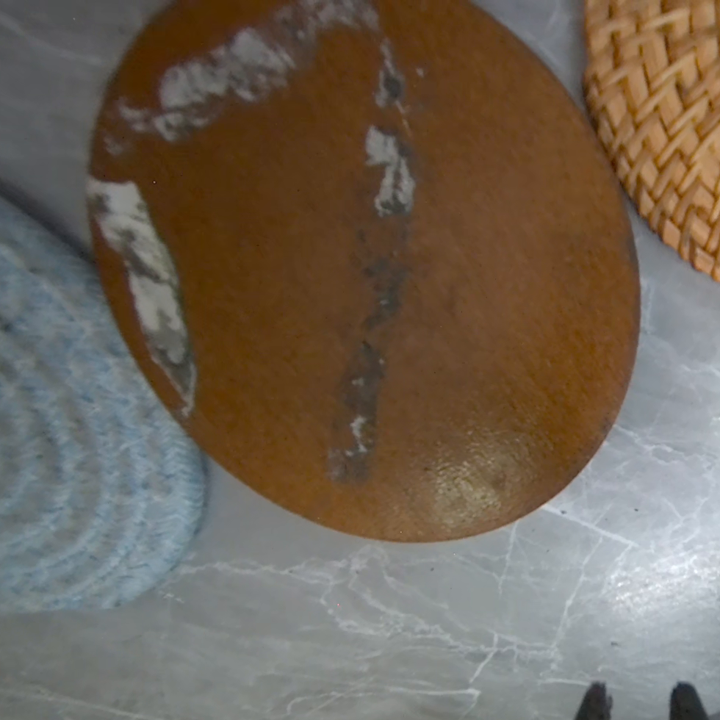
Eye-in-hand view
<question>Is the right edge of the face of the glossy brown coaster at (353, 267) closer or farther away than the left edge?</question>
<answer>Closer</answer>
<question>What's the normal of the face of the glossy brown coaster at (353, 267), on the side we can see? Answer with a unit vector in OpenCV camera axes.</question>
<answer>[-0.42, 0.25, -0.87]</answer>
